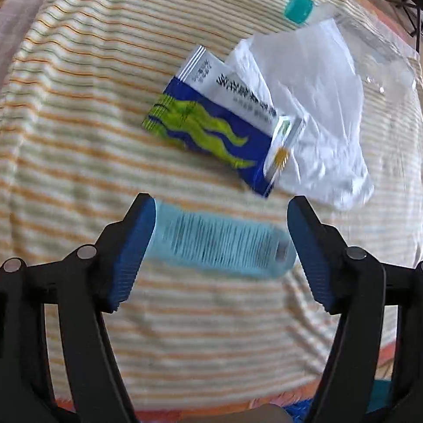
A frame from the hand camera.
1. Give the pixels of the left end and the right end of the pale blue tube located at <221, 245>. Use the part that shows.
<147, 227> and <295, 257>
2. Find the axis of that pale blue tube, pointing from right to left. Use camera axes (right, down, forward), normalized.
[-0.95, -0.23, -0.20]
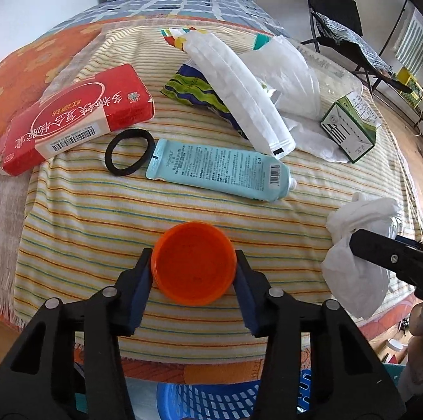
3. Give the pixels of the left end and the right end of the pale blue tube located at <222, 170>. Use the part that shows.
<148, 156> and <295, 187>
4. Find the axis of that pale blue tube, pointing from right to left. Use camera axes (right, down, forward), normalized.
[-0.98, -0.21, -0.02]
